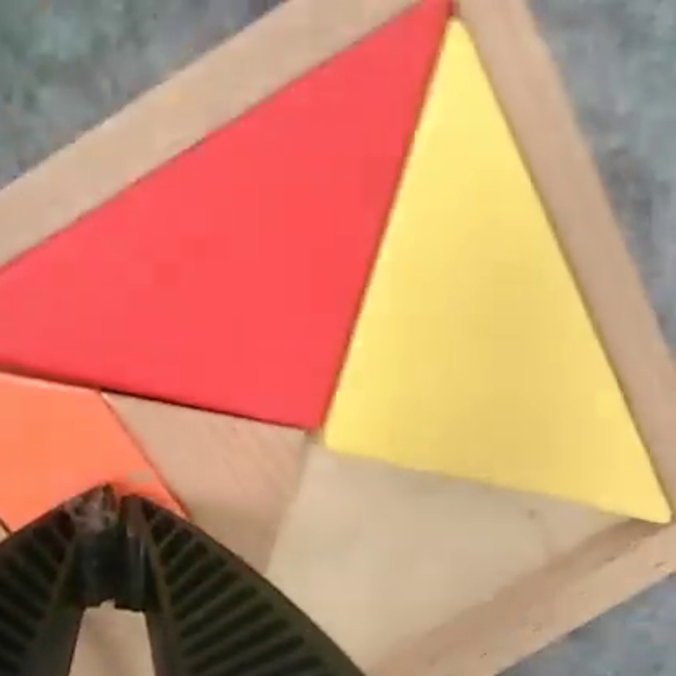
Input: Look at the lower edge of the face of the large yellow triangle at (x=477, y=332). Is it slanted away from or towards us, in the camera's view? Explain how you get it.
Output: Normal (right, down, forward): (0.36, 0.20, -0.91)
Result: away
